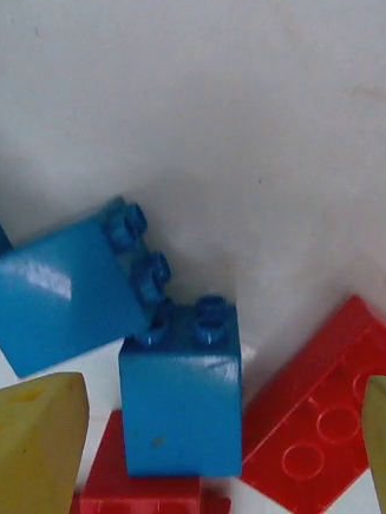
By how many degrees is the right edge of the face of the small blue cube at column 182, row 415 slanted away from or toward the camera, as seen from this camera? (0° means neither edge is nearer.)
Toward the camera by 5°.
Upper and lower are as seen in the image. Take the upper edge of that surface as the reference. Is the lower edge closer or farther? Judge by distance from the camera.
Farther.
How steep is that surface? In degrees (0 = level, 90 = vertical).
0°.
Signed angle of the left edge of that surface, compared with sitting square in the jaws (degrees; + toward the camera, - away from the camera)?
0
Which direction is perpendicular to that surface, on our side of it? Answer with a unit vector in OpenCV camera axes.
(-0.06, 0.29, -0.95)
